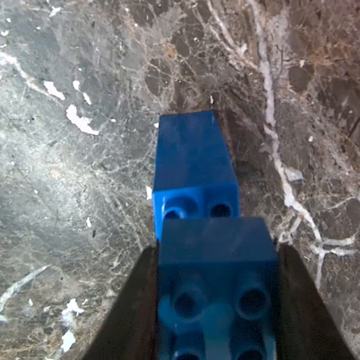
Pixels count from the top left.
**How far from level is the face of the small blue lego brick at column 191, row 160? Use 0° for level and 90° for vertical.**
89°

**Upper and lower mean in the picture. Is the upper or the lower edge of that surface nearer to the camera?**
Lower

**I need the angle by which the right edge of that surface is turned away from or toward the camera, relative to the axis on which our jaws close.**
2° toward

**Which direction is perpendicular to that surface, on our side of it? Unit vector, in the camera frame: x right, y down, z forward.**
[-0.07, -0.87, -0.49]

